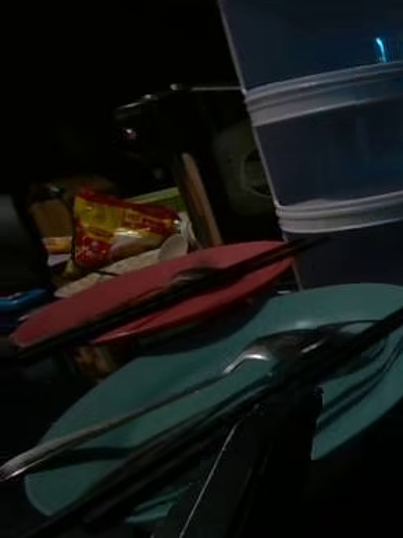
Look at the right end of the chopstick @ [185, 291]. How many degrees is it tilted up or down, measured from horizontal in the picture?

22 deg up.

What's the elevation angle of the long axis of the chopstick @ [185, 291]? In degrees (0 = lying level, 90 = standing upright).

1 deg.

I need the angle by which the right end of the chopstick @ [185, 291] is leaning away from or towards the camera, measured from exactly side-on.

21 deg away from the camera.

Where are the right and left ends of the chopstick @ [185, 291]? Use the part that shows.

[325, 234] and [14, 359]

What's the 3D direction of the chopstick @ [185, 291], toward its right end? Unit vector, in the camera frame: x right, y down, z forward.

(0.86, -0.37, 0.36)

